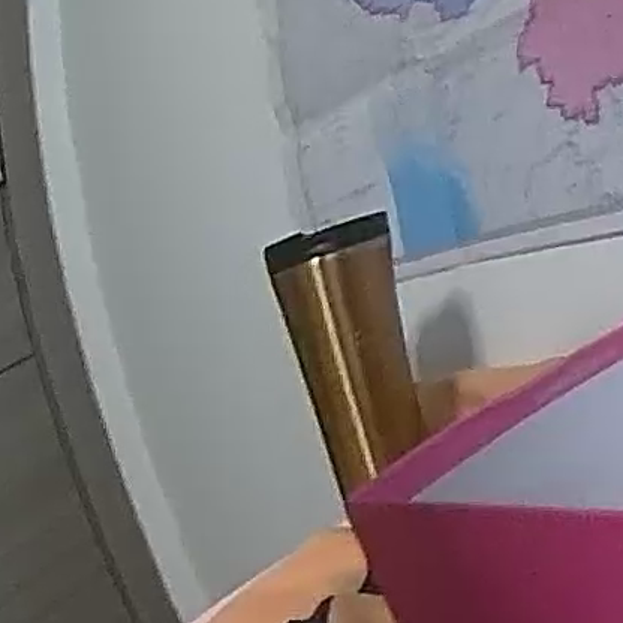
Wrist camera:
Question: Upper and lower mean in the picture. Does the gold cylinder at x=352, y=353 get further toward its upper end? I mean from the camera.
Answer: Nope

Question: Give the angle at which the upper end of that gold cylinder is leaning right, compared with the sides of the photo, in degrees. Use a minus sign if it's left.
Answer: -13

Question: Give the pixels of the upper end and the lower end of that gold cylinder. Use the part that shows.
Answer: x=325, y=225 and x=386, y=480

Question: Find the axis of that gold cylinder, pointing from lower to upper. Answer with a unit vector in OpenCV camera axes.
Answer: (-0.28, -0.95, -0.12)

